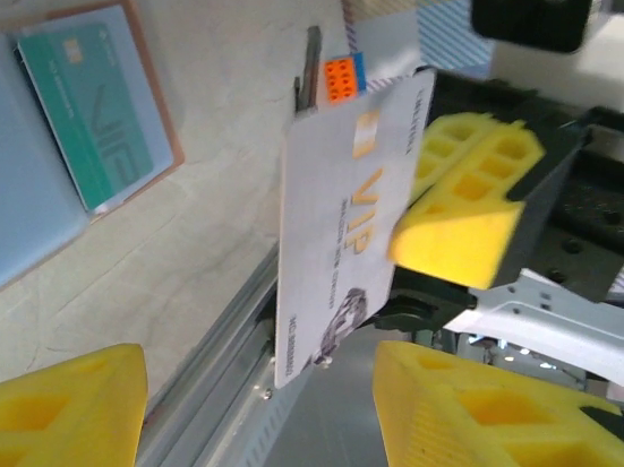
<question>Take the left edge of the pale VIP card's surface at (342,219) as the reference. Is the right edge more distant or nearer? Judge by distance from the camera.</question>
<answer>more distant</answer>
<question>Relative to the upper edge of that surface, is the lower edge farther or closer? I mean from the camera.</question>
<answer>farther</answer>
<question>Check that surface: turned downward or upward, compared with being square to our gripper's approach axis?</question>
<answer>down</answer>
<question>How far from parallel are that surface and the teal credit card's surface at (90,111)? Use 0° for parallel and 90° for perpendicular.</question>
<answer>28°</answer>
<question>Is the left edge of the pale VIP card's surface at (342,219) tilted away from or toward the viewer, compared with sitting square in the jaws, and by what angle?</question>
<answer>toward by 40°</answer>
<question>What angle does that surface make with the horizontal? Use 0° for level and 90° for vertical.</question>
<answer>28°</answer>
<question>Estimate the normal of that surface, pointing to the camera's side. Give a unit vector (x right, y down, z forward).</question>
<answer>[0.72, 0.47, -0.50]</answer>
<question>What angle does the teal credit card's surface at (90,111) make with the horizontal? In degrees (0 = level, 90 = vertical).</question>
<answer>1°</answer>
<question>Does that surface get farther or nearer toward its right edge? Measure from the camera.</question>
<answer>farther</answer>
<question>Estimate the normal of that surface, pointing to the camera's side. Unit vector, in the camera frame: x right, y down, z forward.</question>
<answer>[0.91, 0.03, -0.42]</answer>
